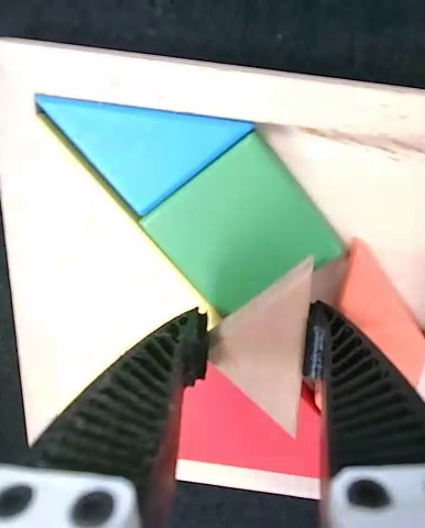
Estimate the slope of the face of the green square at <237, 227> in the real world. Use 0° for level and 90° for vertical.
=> 2°.
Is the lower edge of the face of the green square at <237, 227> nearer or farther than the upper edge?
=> Farther.
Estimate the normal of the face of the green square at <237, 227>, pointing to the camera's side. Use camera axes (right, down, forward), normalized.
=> [-0.13, 0.39, -0.91]
